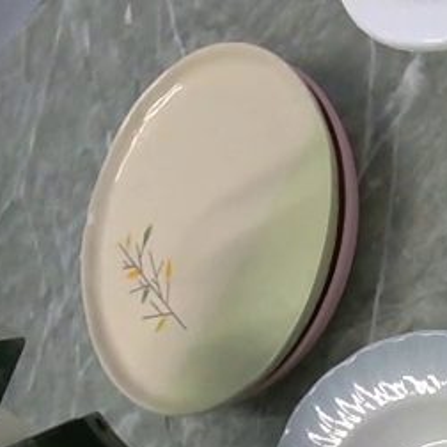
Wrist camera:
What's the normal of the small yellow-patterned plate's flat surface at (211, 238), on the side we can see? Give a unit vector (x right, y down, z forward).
(-0.74, -0.24, -0.63)

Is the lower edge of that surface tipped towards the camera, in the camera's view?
yes

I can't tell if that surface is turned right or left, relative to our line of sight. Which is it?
left

